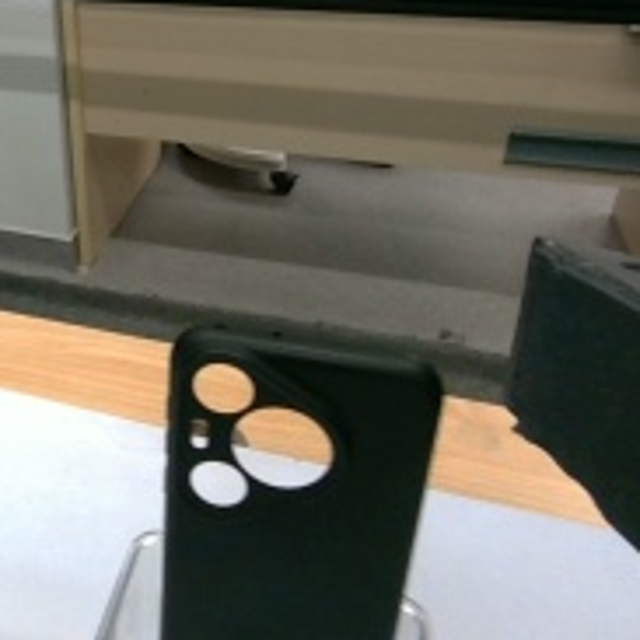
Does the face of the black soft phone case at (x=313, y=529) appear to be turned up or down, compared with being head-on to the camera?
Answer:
down
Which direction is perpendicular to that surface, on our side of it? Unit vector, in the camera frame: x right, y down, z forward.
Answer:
(-0.03, 0.47, -0.88)
